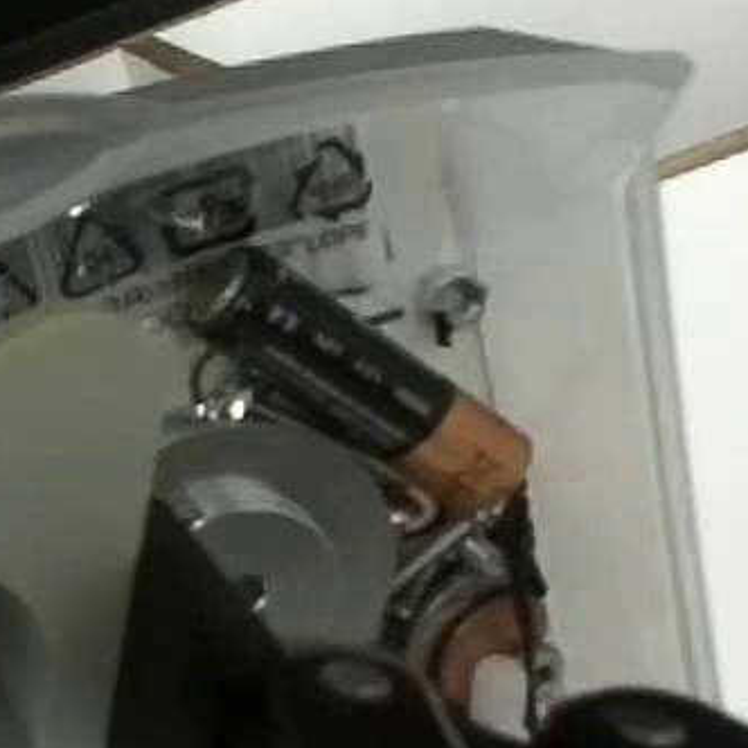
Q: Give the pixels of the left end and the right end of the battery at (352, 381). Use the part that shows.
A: (201, 273) and (513, 497)
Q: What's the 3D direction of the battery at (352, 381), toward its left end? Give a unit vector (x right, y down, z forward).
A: (-0.71, -0.57, -0.41)
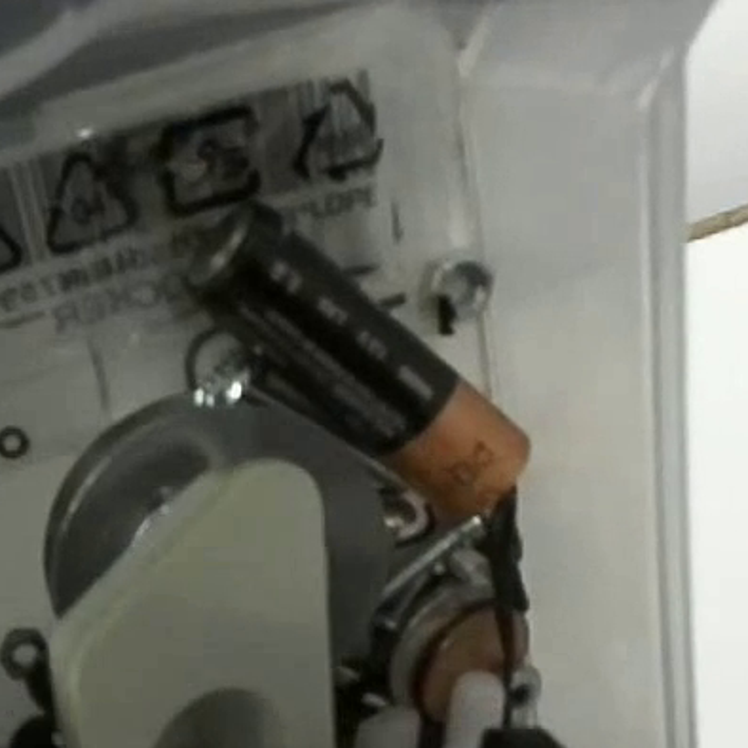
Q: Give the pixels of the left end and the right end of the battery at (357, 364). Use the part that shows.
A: (211, 234) and (504, 496)
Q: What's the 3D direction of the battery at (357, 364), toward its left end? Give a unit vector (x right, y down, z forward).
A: (-0.70, -0.64, -0.32)
